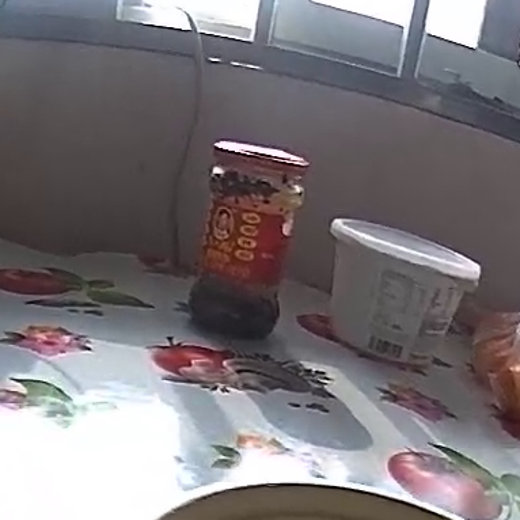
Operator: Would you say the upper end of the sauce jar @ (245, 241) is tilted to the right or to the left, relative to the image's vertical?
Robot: Right.
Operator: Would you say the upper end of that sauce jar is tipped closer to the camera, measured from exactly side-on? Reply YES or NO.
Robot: YES
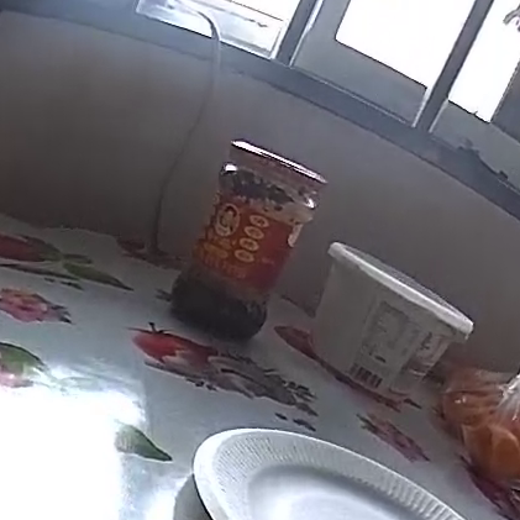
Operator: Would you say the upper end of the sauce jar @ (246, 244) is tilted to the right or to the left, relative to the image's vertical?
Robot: Right.
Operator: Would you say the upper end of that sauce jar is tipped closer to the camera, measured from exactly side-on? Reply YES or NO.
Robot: YES
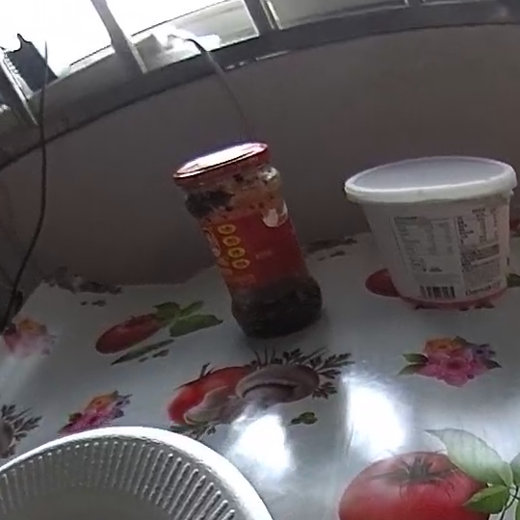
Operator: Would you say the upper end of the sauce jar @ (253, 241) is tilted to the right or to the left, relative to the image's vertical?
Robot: Left.
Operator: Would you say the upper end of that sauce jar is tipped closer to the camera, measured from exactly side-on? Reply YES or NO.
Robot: YES
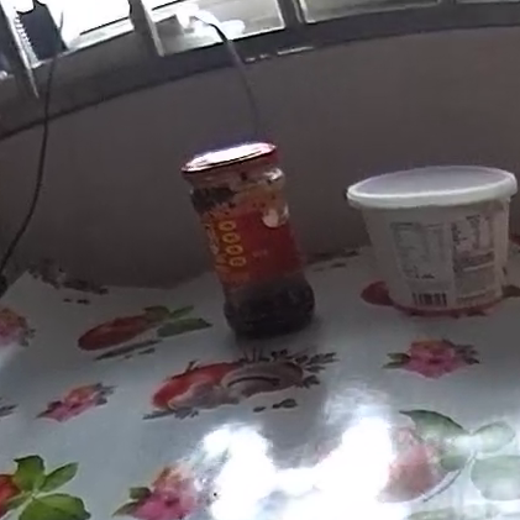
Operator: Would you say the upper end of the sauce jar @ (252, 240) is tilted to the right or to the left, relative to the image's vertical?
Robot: Left.
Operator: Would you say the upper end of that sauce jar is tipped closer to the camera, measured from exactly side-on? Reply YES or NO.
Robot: YES
